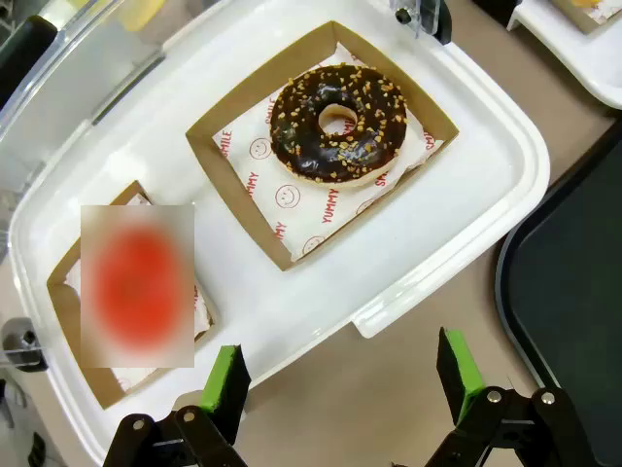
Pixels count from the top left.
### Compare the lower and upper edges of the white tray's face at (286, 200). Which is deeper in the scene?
The upper edge.

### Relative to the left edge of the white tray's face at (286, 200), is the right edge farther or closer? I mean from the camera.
Closer.

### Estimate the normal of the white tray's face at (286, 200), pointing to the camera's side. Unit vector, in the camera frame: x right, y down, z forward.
x=-0.22, y=-0.15, z=-0.96

